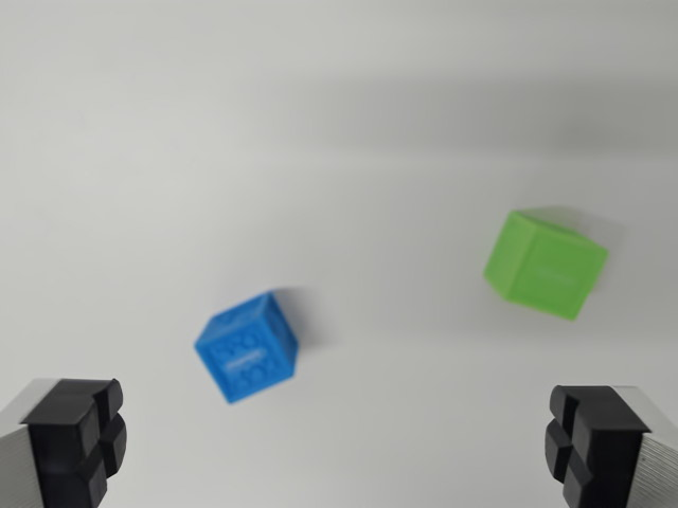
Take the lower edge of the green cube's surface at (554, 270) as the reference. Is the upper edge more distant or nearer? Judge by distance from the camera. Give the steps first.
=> Normal (right, down, forward): [0.00, 0.22, -0.98]
Result: Nearer.
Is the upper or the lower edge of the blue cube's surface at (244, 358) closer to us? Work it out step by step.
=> Normal (right, down, forward): [0.01, 0.20, -0.98]
Result: Upper.
